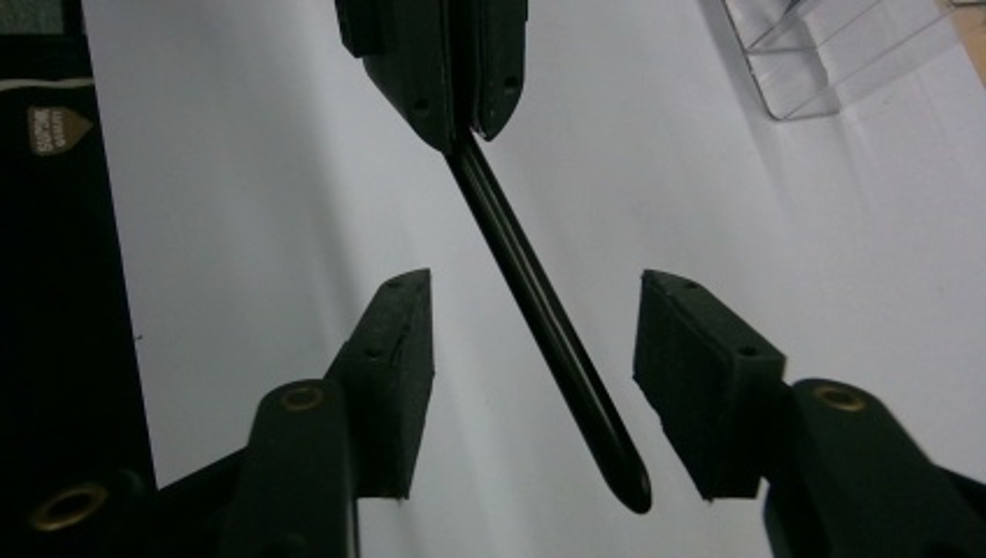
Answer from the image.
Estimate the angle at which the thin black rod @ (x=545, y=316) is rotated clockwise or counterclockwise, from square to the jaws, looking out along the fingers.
counterclockwise by 29 deg
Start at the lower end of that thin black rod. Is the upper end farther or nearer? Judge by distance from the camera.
farther
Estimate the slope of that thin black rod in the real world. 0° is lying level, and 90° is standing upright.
8 deg
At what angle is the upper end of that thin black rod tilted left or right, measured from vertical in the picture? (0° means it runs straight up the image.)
left by 27 deg
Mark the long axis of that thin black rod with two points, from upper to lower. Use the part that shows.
(x=455, y=137) and (x=643, y=512)
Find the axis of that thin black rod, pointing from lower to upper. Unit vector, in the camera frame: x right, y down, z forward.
x=-0.42, y=-0.87, z=0.24
